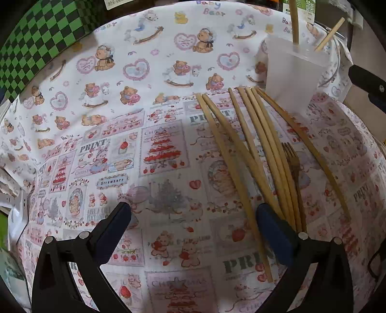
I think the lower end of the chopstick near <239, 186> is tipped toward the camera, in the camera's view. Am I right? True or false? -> true
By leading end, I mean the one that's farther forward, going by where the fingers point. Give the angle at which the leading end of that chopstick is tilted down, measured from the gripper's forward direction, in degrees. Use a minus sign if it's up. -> -40
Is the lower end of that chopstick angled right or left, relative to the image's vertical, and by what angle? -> right by 21 degrees
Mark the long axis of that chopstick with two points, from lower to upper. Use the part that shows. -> <270, 282> and <196, 93>
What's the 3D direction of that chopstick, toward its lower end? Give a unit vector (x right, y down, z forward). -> x=0.22, y=0.78, z=-0.58
